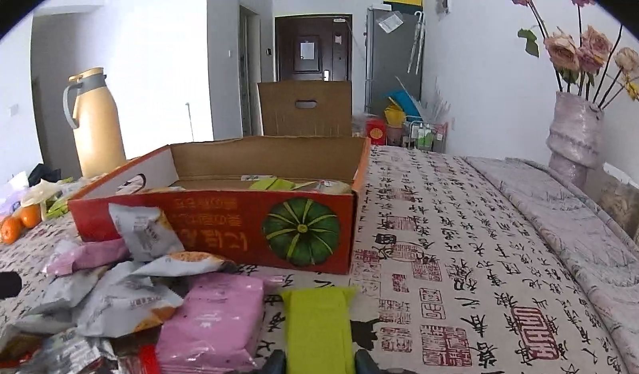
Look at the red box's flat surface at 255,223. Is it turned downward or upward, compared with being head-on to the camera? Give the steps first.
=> Normal (right, down, forward): x=-0.18, y=0.37, z=-0.91
Result: Downward
